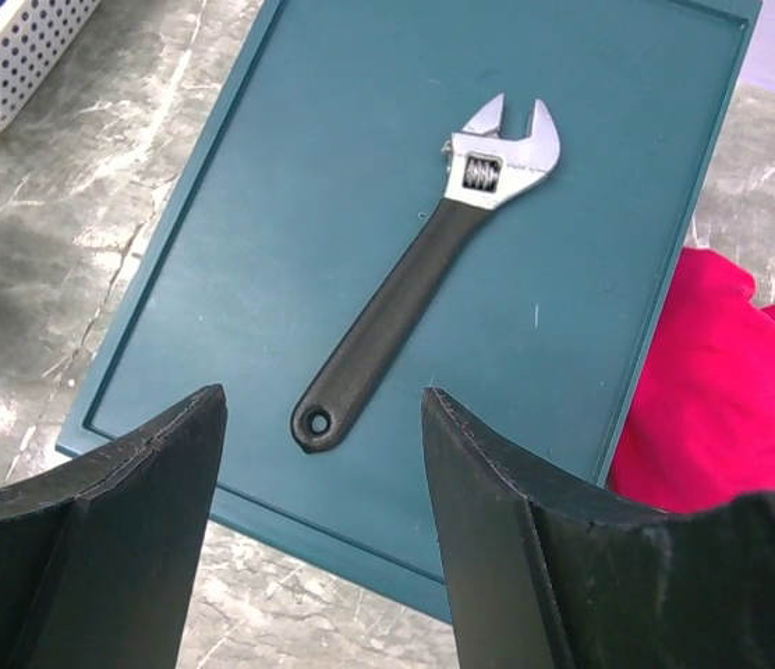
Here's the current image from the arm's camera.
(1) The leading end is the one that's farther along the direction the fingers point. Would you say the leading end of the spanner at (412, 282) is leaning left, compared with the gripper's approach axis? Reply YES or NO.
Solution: NO
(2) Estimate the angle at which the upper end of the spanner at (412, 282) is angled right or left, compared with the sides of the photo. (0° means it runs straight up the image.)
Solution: Right by 33°.
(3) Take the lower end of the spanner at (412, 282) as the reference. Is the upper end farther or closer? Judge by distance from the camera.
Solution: Farther.
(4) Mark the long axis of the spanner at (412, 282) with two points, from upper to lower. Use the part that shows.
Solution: (534, 96) and (302, 449)
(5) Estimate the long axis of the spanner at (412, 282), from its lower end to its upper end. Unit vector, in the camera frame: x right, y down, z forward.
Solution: [0.54, -0.83, 0.11]
